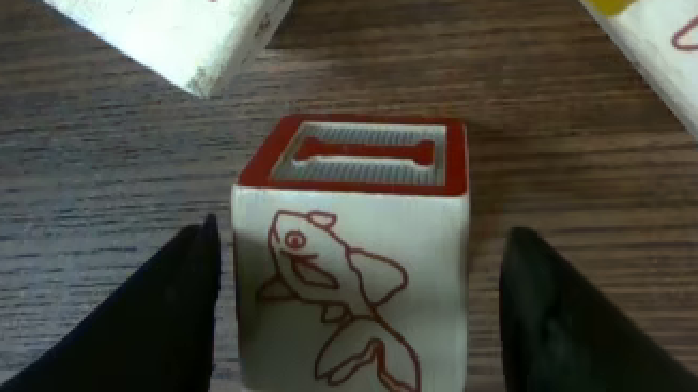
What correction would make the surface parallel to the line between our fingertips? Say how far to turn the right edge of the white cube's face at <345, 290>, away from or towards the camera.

Turn it away from the camera by 5 degrees.

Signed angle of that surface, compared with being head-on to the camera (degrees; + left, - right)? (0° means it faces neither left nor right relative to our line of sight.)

7

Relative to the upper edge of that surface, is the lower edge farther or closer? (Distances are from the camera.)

Farther.

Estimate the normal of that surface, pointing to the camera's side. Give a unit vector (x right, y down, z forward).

(-0.10, 0.41, -0.90)

